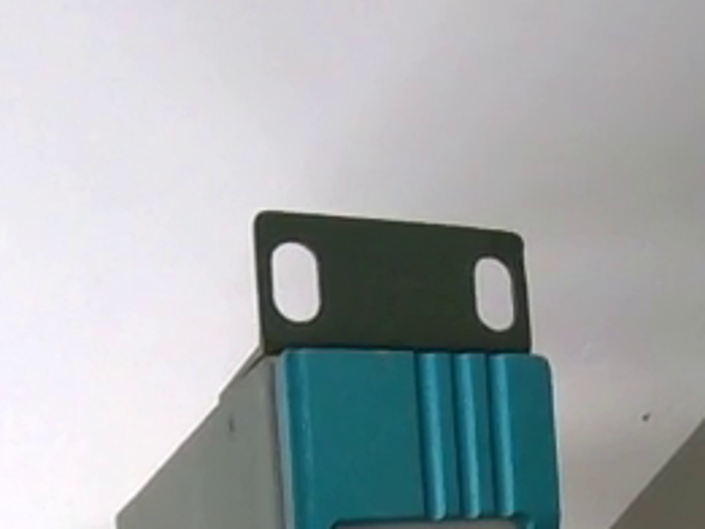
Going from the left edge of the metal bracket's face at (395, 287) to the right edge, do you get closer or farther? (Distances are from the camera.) farther
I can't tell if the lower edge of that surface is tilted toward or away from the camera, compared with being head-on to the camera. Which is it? toward the camera
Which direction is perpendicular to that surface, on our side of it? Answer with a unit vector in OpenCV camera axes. [0.28, -0.36, -0.89]
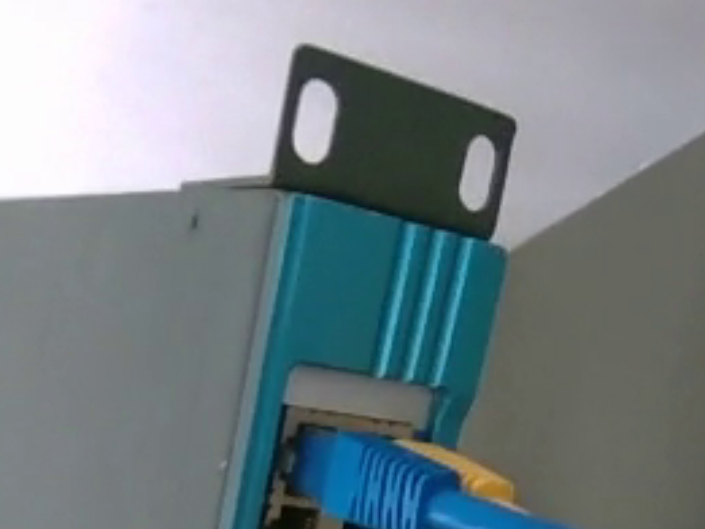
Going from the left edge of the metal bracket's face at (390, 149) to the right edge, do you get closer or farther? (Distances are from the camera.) farther
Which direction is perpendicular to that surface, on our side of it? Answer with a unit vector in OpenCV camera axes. [0.51, -0.02, -0.86]
